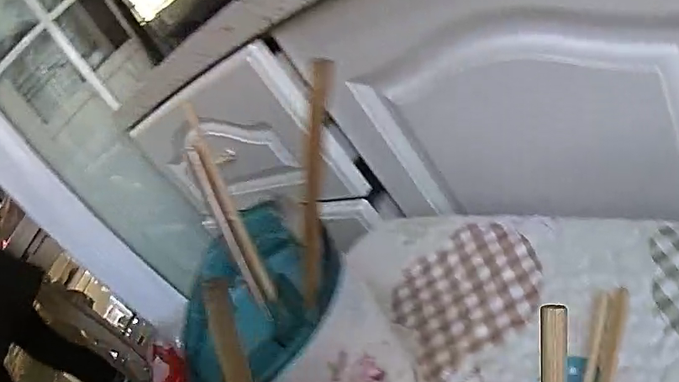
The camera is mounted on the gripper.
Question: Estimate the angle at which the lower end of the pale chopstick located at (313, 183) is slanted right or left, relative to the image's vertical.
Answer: 2° left.

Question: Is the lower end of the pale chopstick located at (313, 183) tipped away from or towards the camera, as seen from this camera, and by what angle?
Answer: 29° away.

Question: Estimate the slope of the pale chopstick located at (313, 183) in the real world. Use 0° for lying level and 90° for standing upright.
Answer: 53°.

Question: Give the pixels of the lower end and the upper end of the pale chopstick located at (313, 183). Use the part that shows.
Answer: (314, 308) and (321, 58)

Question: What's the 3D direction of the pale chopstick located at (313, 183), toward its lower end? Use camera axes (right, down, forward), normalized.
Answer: (-0.03, 0.88, 0.46)

